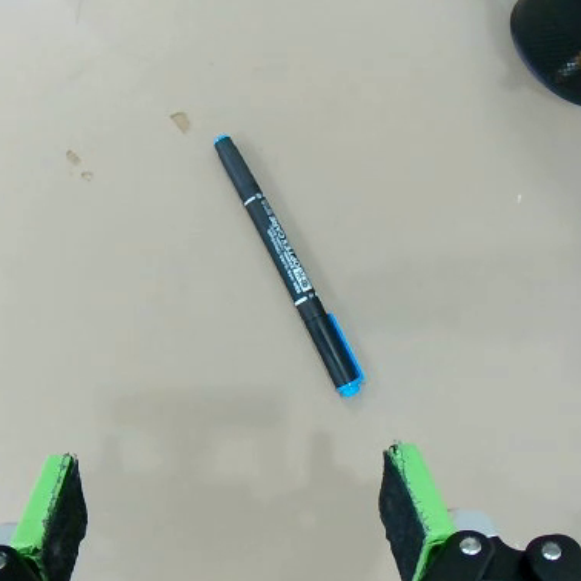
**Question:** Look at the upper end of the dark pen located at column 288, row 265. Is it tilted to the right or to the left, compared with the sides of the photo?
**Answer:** left

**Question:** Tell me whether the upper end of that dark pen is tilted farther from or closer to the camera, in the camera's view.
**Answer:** farther

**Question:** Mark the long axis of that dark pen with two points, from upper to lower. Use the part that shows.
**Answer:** column 218, row 137 and column 355, row 394

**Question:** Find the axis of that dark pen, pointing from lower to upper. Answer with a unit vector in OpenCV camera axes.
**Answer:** x=-0.46, y=-0.88, z=0.13

